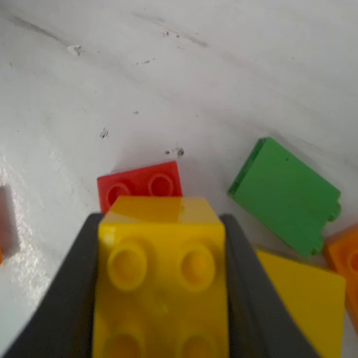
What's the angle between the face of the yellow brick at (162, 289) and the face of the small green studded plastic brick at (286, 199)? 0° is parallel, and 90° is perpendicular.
1 deg.

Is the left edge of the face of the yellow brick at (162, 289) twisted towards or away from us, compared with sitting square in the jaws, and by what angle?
0 deg.

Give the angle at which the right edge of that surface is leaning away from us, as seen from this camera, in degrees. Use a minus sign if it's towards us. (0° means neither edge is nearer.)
1

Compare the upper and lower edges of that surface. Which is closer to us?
Upper.

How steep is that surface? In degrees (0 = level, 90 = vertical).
1 deg.

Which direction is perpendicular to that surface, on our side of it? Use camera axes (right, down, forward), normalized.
(0.06, 0.07, -1.00)

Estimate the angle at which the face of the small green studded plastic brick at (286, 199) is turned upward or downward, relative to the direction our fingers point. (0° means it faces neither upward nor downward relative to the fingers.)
Up by 43 deg.

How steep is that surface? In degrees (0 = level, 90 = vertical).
0 deg.

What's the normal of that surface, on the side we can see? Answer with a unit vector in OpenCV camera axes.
(0.06, 0.06, -1.00)

